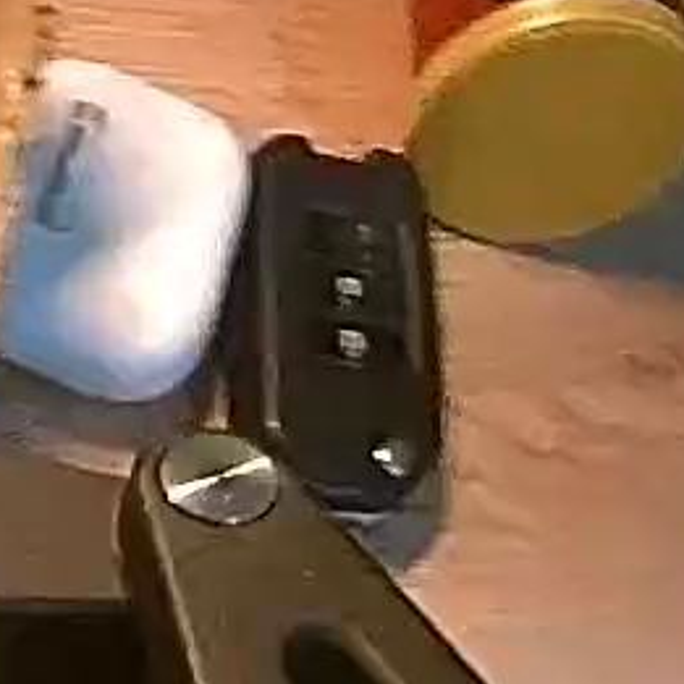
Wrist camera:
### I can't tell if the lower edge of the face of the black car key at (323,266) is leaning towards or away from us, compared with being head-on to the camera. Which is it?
towards

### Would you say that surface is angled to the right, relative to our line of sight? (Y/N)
Y

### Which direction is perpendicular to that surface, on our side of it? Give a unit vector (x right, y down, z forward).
[0.46, -0.49, -0.74]

